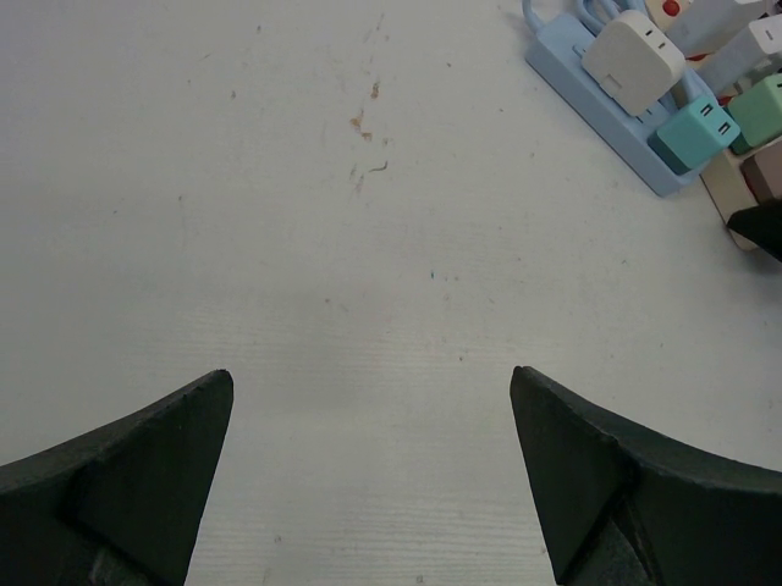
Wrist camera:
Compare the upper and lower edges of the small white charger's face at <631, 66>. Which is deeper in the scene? Lower.
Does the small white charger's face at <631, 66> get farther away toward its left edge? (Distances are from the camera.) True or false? True.
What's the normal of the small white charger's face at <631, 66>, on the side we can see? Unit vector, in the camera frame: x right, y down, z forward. [-0.74, 0.62, -0.26]
